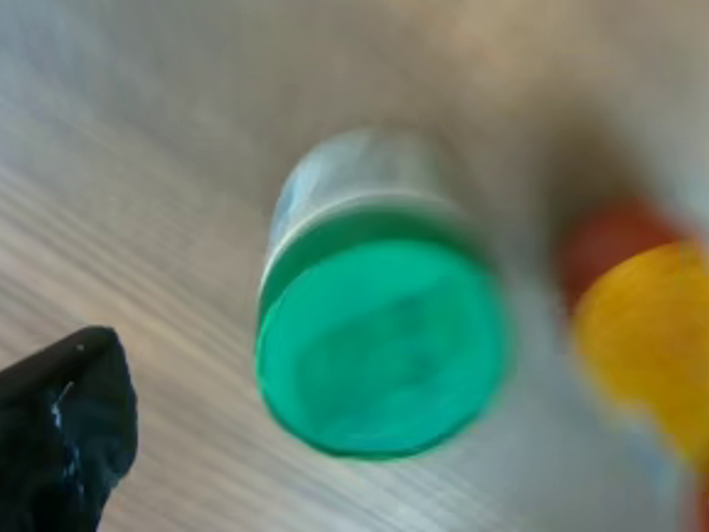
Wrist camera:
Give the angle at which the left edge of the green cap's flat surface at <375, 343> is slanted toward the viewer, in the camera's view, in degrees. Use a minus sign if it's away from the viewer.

5

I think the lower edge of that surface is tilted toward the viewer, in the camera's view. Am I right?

No

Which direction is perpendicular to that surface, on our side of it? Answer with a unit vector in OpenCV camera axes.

x=0.05, y=0.41, z=-0.91

